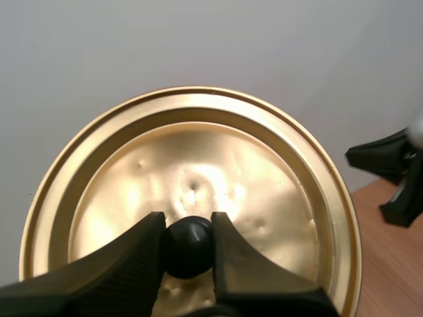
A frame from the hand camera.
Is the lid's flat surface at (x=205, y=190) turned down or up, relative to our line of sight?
up
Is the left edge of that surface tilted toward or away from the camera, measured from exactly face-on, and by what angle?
away by 3°
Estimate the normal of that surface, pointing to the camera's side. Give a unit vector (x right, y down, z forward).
[-0.03, -0.27, -0.96]
